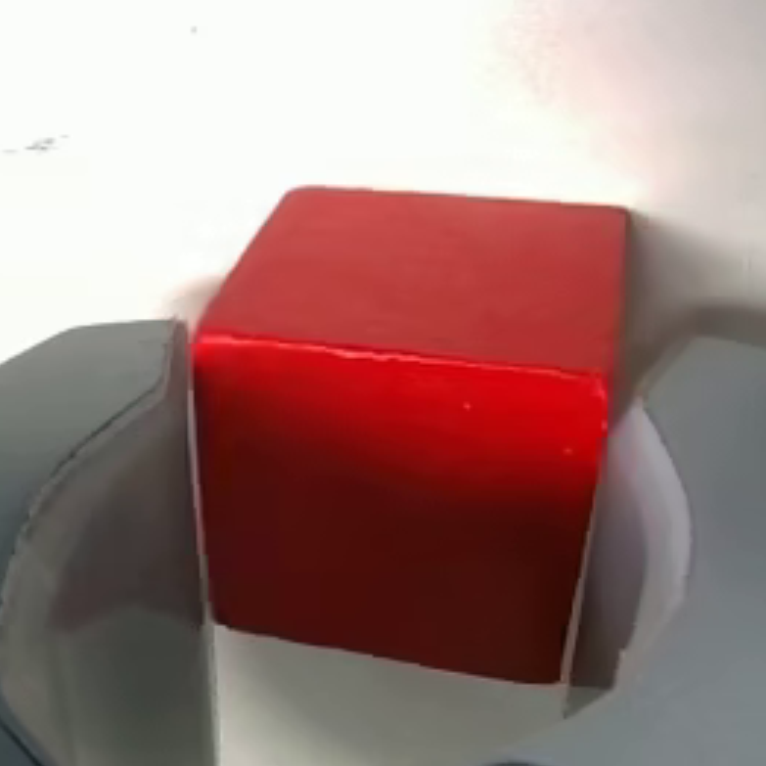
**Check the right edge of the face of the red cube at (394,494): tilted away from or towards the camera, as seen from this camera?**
Towards

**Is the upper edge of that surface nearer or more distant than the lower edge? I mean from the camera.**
Nearer

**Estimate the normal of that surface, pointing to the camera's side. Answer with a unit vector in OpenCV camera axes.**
(-0.22, 0.42, -0.88)

